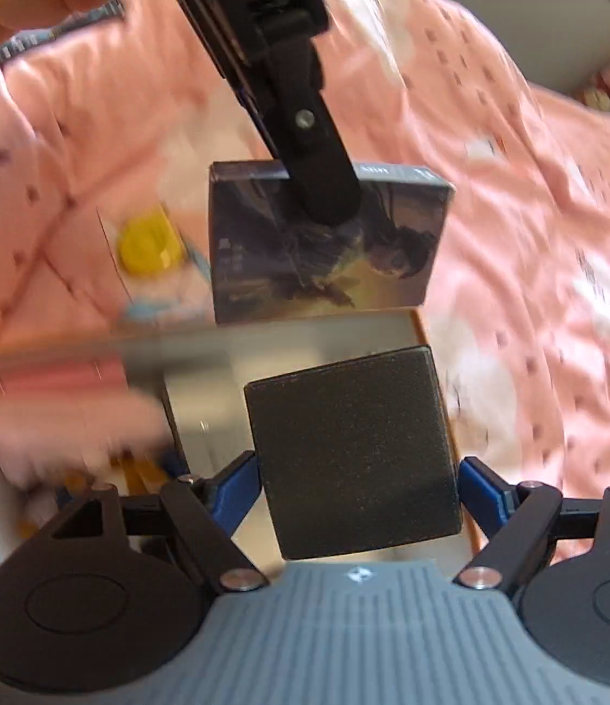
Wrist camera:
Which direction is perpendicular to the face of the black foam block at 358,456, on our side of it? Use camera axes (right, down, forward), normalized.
(-0.13, -0.14, -0.98)
